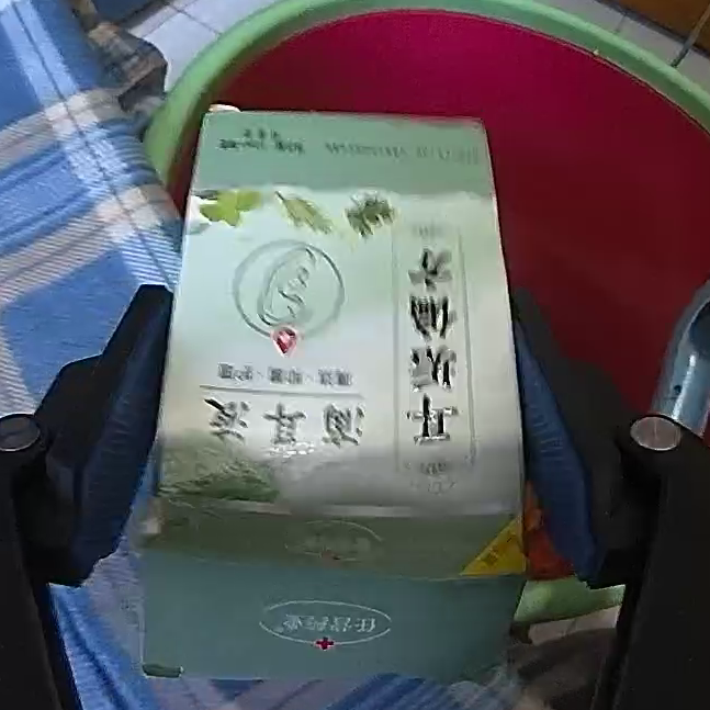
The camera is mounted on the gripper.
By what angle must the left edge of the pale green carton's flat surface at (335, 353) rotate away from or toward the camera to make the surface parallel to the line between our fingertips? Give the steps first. Normal (right, down, forward): [0.02, -0.36, -0.93]
Line between the fingertips: [1.00, 0.00, 0.03]
Result: 0 degrees
